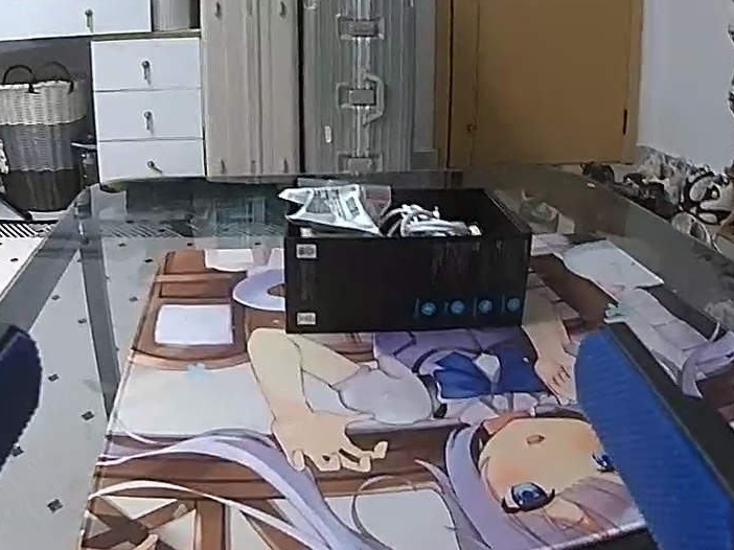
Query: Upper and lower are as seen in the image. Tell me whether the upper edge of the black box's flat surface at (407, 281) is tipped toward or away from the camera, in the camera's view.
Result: toward
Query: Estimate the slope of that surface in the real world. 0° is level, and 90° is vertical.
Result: 90°
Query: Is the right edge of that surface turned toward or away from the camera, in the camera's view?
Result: away
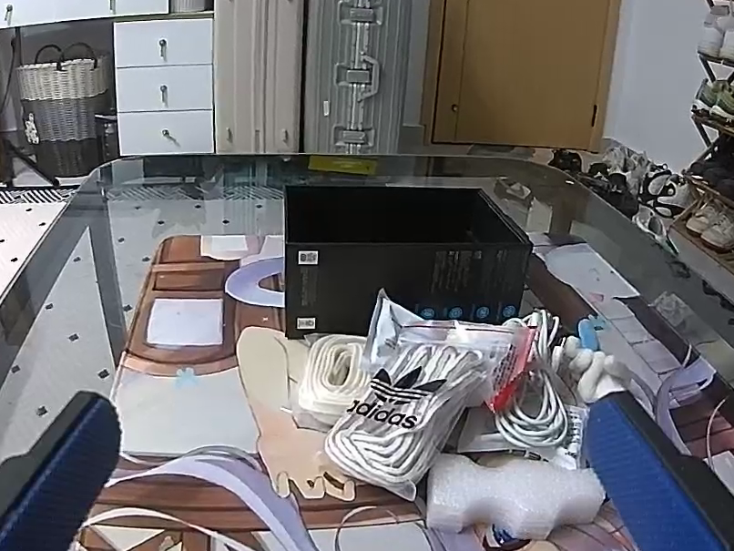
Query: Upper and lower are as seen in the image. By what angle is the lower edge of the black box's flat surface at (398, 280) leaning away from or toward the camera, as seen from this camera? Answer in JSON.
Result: {"direction": "away", "degrees": 30}
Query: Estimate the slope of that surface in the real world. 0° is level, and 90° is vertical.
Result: 89°
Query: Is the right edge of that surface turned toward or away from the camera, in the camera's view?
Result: away
